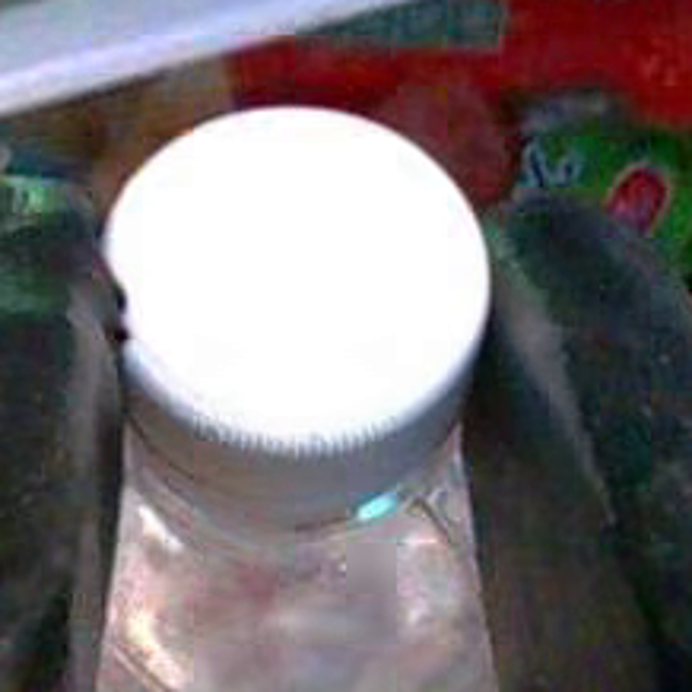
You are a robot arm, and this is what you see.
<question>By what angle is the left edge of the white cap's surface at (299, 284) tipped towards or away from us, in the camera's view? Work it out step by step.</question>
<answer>Normal (right, down, forward): x=0.02, y=-0.46, z=-0.89
Result: 0 degrees</answer>
